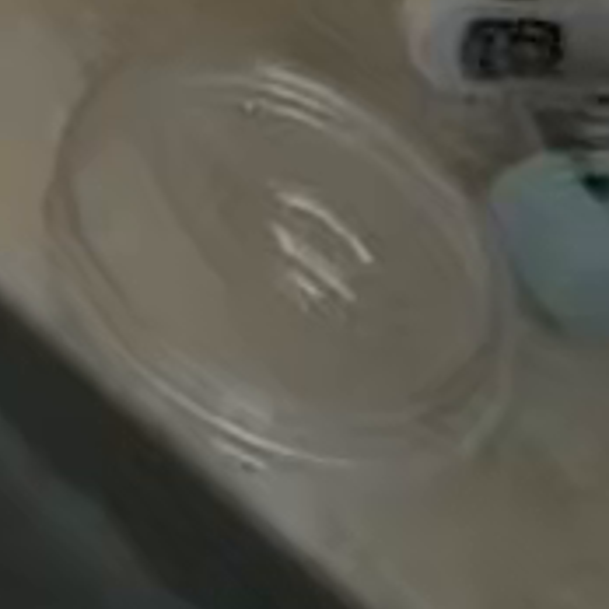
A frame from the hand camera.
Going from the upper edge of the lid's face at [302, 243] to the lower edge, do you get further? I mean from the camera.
no
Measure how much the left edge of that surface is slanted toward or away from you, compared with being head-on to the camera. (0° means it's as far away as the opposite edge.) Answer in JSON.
{"direction": "toward", "degrees": 3}
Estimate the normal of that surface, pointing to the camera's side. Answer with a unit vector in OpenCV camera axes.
x=0.04, y=-0.28, z=-0.96
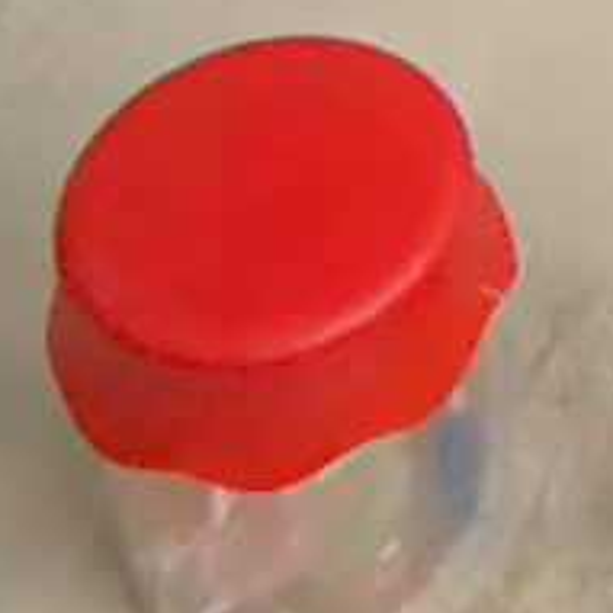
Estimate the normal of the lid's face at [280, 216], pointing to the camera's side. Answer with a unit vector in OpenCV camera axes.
x=-0.12, y=-0.56, z=-0.82
